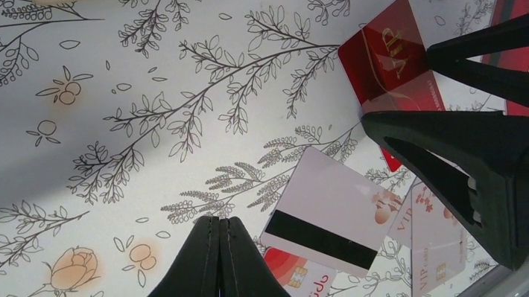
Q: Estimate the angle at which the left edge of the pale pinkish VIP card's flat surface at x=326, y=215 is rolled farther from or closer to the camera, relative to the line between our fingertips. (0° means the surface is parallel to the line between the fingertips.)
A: closer to the camera by 23°
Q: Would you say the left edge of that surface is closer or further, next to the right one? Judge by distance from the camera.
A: closer
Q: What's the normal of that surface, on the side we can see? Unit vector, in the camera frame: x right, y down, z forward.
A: [0.51, 0.25, -0.82]
